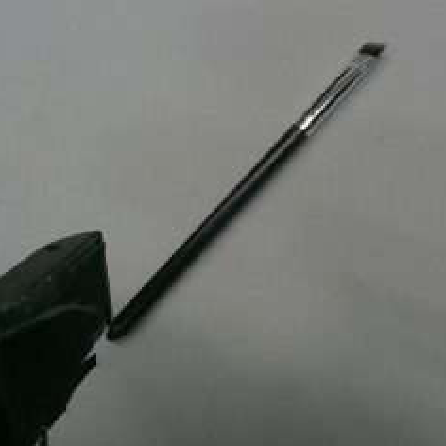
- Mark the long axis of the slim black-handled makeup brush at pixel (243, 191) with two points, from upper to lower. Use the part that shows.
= (381, 41) and (108, 339)
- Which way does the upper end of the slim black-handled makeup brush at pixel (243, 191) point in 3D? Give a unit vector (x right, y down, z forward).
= [0.67, -0.74, 0.02]
